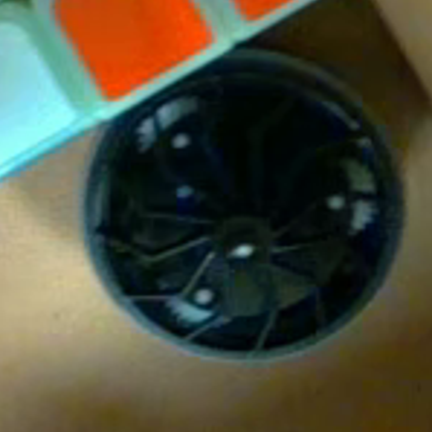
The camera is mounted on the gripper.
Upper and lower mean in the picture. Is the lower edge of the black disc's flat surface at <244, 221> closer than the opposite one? no
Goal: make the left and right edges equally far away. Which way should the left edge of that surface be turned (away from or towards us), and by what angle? turn it 1° away from us
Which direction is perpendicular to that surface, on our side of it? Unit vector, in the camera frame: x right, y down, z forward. x=-0.01, y=0.31, z=-0.95
